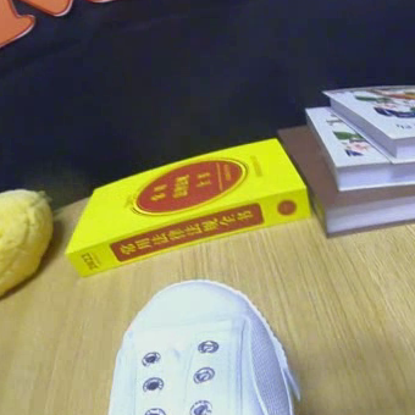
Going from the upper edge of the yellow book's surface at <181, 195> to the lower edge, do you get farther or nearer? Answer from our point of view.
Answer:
nearer
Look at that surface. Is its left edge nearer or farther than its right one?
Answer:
farther
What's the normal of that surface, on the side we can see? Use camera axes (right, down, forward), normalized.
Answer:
x=-0.29, y=-0.82, z=-0.49
